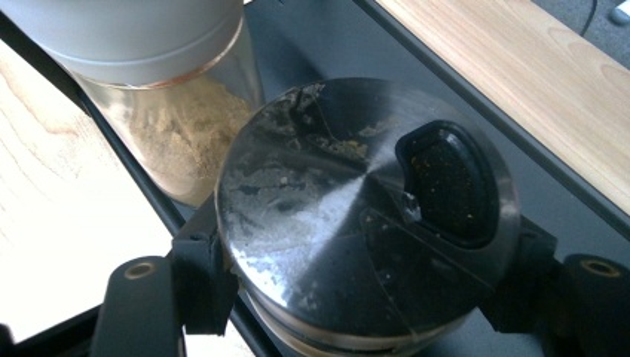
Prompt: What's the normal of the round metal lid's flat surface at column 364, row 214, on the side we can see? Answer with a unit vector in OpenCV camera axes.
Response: (0.00, -0.48, -0.88)

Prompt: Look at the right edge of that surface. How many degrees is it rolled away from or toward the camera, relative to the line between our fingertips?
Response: toward the camera by 1°

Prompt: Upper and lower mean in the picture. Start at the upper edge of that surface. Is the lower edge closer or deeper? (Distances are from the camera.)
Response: closer

